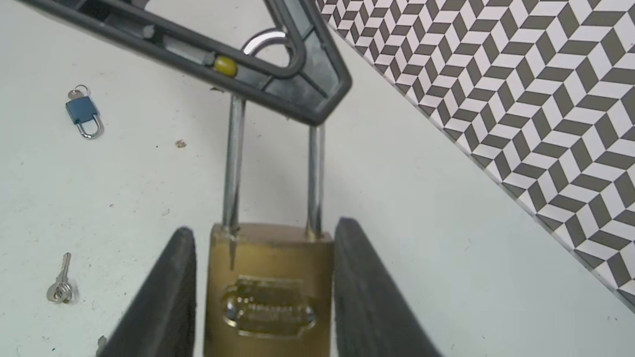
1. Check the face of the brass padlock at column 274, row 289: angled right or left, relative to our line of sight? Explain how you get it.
Normal (right, down, forward): [0.28, 0.14, -0.95]
Result: right
